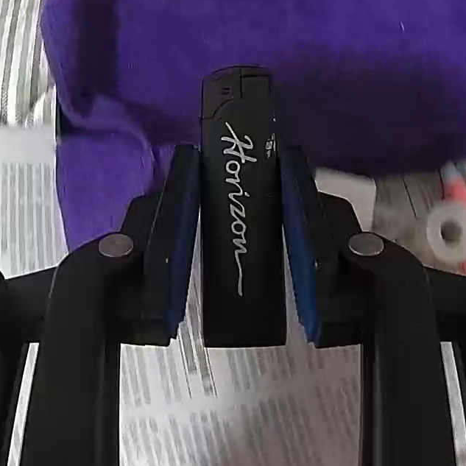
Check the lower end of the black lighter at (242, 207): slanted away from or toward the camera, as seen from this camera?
toward the camera
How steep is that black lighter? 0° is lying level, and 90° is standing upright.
5°
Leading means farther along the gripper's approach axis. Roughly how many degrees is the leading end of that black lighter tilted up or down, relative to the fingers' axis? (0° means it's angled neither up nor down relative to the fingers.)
43° up
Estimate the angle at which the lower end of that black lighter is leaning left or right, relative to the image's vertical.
2° right
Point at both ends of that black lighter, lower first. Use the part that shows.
(246, 346) and (237, 67)
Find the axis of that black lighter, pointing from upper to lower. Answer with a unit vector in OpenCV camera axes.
[0.03, 0.99, -0.13]
